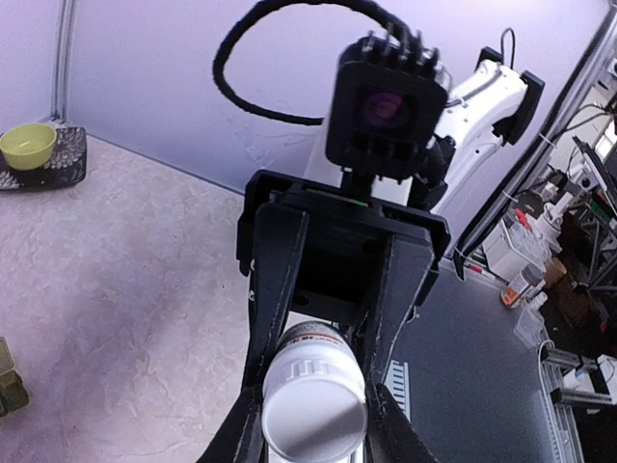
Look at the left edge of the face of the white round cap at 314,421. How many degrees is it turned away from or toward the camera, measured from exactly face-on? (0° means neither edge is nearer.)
5 deg toward the camera.
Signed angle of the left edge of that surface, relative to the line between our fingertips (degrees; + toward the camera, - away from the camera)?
4
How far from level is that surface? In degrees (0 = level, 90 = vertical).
50 deg.
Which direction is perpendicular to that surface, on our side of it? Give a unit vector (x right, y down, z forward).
x=0.06, y=-0.03, z=-1.00
